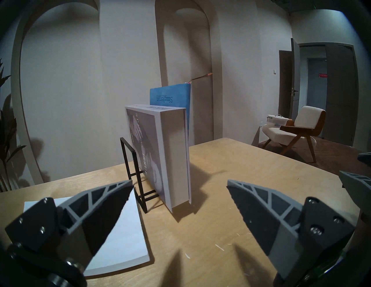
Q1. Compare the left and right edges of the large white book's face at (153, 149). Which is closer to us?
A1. right

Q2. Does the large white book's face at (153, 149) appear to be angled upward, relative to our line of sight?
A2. no

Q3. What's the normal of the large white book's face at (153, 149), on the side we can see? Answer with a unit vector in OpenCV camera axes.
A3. x=-0.85, y=0.23, z=-0.48

